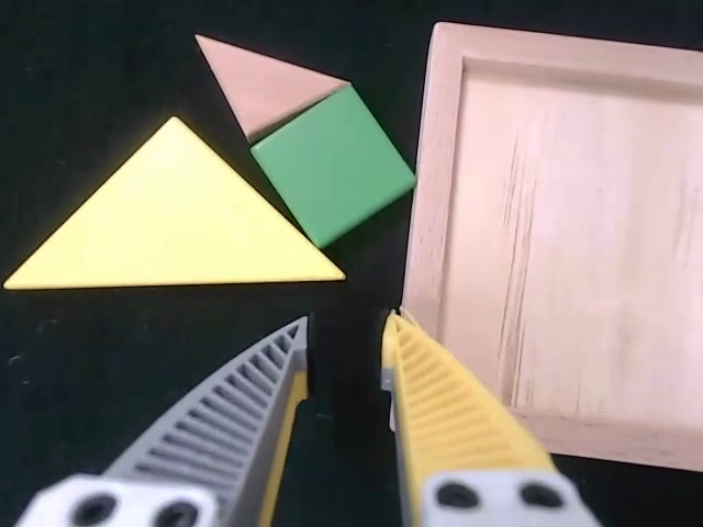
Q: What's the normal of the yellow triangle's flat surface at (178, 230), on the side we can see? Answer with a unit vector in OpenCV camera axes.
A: (-0.01, -0.12, -0.99)
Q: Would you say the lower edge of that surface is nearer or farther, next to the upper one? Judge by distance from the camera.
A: Nearer
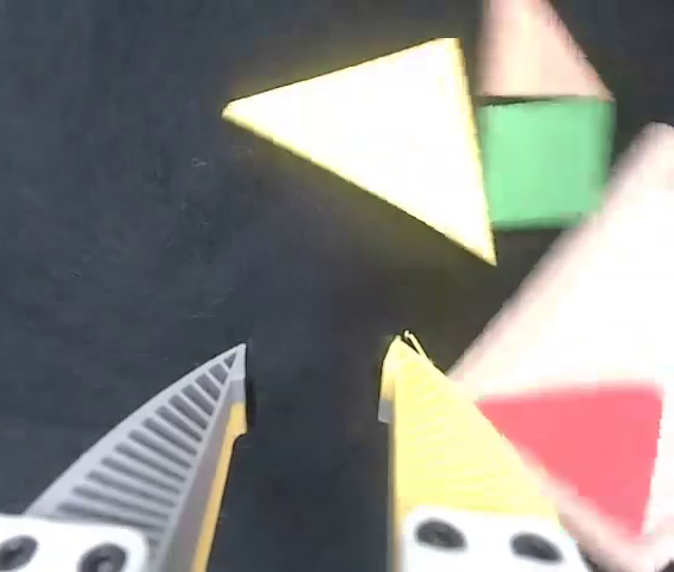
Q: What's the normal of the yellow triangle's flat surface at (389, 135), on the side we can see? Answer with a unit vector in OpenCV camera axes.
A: (0.12, 0.22, -0.97)
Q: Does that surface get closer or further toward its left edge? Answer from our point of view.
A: Closer
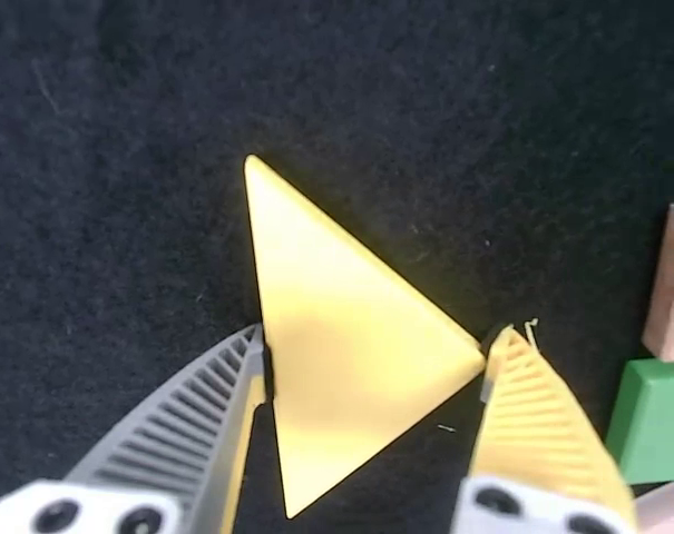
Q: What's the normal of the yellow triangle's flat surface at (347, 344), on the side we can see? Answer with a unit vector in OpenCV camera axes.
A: (-0.02, 0.42, -0.91)
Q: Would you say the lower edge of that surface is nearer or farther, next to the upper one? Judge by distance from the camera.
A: Farther
